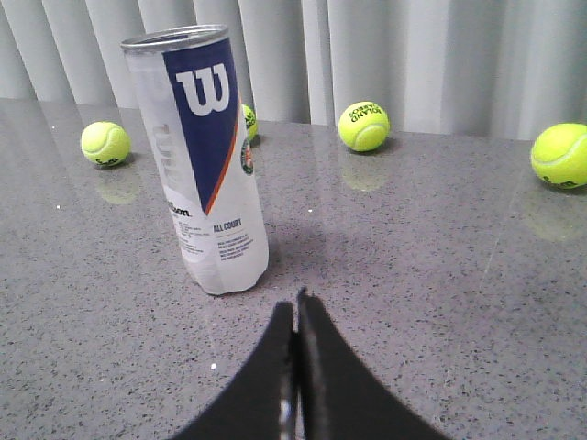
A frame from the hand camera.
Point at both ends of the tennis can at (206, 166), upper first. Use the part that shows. (174, 28) and (234, 292)
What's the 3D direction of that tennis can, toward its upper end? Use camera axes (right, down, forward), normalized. [-0.10, -0.83, -0.55]
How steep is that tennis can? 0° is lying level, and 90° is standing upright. 87 deg
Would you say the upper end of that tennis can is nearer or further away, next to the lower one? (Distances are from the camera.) nearer
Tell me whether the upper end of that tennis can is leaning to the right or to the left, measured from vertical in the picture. left
